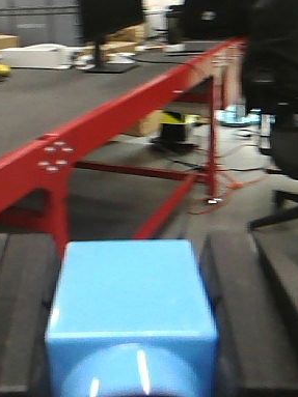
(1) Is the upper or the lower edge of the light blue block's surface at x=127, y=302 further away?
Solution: upper
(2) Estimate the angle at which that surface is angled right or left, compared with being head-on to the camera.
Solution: right by 1 degree
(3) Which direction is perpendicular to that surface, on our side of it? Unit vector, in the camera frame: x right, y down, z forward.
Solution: [0.02, -0.89, -0.45]
